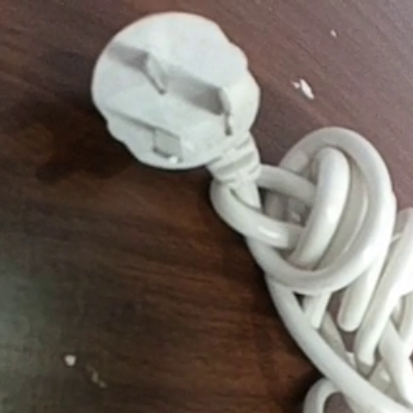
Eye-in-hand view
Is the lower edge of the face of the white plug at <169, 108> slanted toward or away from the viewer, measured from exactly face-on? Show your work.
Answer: Normal (right, down, forward): x=0.12, y=0.43, z=-0.89
Result: away from the viewer
